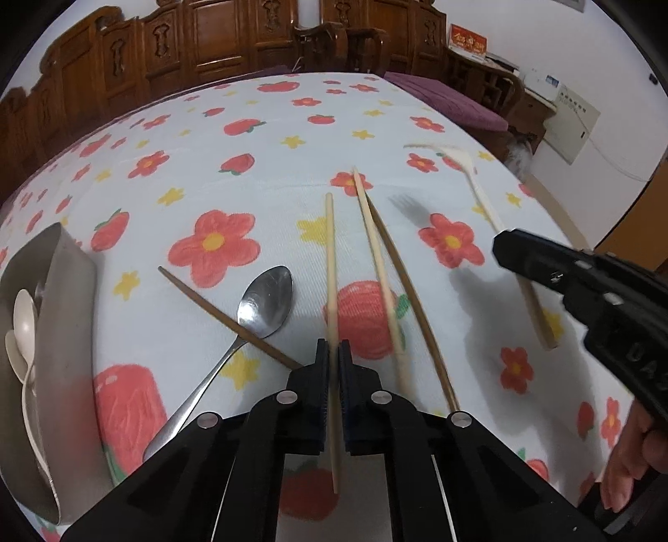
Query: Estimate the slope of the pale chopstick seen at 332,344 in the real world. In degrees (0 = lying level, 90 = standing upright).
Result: 0 degrees
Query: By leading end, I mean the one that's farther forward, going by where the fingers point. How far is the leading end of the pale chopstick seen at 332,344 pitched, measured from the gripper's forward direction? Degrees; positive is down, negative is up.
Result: -44
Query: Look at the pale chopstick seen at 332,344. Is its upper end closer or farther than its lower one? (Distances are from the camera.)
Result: Farther
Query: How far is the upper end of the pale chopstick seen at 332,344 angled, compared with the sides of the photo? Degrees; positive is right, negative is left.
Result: -1
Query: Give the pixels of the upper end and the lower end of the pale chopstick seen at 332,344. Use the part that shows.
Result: 329,193 and 336,493
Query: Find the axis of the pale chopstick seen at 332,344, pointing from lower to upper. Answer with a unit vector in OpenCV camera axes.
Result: [-0.02, -0.83, 0.55]
